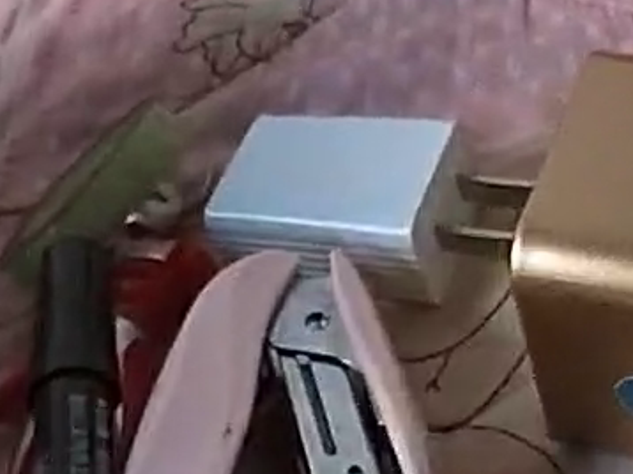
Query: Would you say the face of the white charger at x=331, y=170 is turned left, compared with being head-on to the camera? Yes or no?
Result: Yes.
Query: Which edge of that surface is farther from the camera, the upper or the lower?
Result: Upper.
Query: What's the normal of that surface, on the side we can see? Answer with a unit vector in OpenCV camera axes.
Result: (-0.33, -0.65, -0.68)
